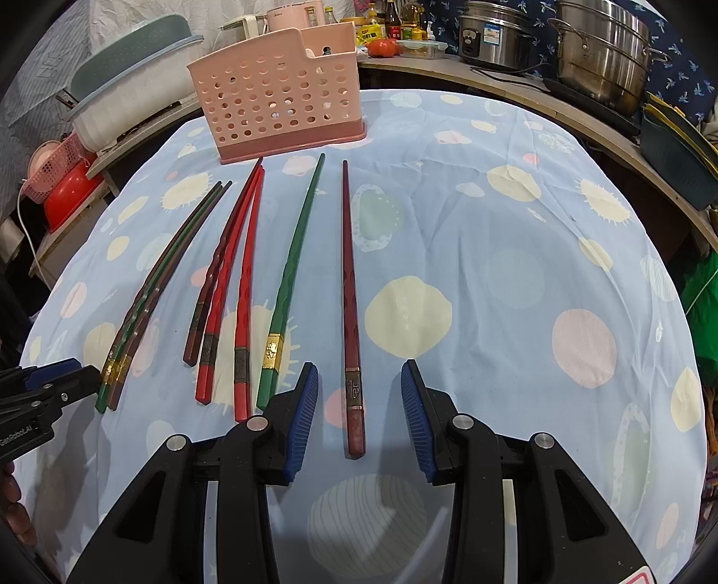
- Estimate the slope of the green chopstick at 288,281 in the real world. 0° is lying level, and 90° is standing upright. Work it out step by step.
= Ends: lower 264,412; upper 323,153
Axis, upper to lower (right, down, forward): x=-0.03, y=0.80, z=-0.60
Up: x=-0.11, y=-0.57, z=-0.81
Result: 2 degrees
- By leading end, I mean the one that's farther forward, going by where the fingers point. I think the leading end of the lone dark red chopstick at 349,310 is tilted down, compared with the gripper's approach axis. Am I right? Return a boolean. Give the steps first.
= Ends: upper 344,160; lower 357,459
Axis, lower to upper (right, down, forward): x=-0.05, y=-0.80, z=0.60
Fingers: x=0.01, y=-0.22, z=0.98
Result: False
